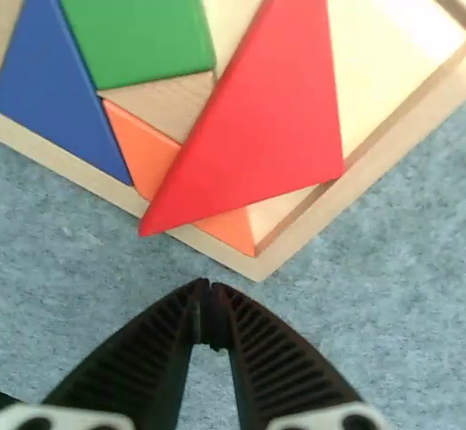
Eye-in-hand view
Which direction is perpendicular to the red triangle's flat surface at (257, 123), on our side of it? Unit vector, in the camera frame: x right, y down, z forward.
(0.04, 0.57, -0.82)

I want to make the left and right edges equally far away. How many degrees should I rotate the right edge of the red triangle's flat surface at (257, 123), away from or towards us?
turn it towards us by 5 deg

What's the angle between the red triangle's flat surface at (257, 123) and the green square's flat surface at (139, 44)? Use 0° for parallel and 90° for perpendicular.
7 deg

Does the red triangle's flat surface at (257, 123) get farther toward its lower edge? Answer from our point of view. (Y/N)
Y

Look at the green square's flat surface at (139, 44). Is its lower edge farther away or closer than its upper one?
farther away

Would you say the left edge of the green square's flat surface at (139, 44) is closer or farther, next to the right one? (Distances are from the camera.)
farther

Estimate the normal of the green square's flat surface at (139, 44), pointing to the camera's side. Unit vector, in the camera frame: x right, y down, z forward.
(-0.09, 0.59, -0.80)

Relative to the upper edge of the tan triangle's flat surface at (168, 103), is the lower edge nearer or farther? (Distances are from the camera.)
farther

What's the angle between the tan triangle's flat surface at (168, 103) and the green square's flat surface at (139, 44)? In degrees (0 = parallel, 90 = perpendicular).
3 deg

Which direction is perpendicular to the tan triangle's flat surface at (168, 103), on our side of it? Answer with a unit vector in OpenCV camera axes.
(-0.03, 0.61, -0.79)

